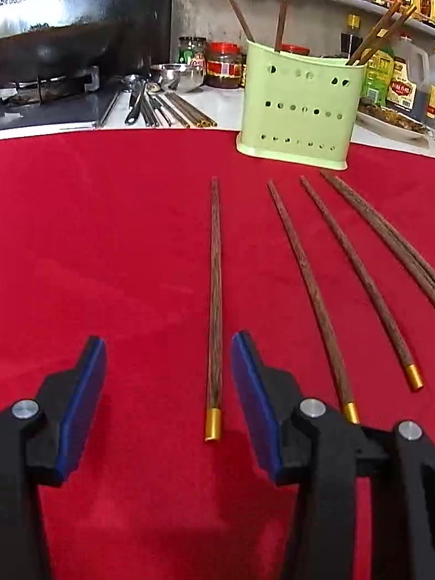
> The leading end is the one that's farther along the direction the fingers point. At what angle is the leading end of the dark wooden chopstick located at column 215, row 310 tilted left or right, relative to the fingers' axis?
7 degrees right
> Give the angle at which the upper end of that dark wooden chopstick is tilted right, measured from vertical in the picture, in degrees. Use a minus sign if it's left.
0
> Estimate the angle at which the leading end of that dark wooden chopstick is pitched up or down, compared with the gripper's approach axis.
25 degrees up
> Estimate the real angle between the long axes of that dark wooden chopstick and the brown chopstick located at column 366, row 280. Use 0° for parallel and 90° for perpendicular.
6 degrees
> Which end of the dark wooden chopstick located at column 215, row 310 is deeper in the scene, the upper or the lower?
the upper end
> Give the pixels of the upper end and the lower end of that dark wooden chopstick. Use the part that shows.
column 214, row 178 and column 212, row 441
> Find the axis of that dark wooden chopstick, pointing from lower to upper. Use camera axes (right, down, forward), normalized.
x=0.00, y=-0.70, z=0.71
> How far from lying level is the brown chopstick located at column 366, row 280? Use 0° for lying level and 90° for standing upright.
0 degrees
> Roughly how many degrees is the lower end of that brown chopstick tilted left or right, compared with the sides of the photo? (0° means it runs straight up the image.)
29 degrees right
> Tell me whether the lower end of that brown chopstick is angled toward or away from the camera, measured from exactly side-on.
toward the camera
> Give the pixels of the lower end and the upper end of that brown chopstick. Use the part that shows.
column 419, row 389 and column 300, row 176
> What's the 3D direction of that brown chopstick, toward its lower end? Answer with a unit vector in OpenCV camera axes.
x=0.10, y=0.70, z=-0.70
